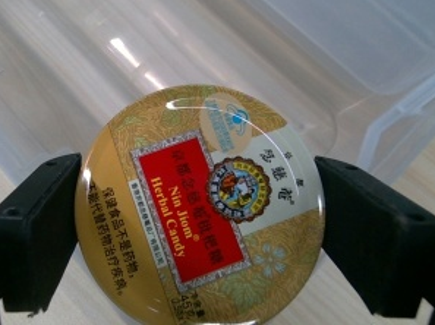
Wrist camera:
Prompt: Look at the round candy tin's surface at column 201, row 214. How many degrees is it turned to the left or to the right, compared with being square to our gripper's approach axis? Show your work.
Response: Normal (right, down, forward): x=0.18, y=-0.16, z=-0.97
Fingers: x=-0.16, y=-0.35, z=0.92
Result: 0°

